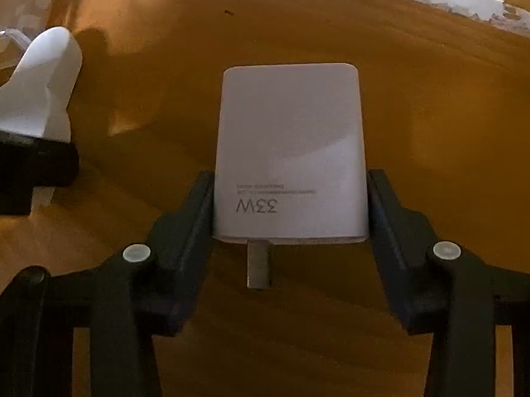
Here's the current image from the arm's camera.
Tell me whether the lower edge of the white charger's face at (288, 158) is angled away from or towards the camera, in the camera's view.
Towards

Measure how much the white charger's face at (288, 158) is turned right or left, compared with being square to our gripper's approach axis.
Left by 6°

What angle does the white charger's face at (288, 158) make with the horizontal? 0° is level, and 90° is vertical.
1°

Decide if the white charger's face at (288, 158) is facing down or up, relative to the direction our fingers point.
Up

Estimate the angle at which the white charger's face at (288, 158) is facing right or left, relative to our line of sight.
Left by 5°

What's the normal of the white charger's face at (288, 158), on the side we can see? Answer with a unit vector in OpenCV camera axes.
[-0.15, -0.17, -0.97]

